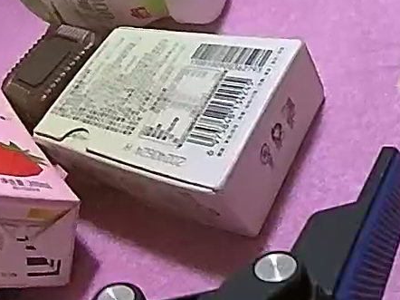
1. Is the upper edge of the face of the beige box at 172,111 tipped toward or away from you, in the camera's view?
away
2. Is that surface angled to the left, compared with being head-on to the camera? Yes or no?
yes
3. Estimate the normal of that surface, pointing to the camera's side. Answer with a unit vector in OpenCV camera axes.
x=-0.45, y=-0.61, z=-0.66
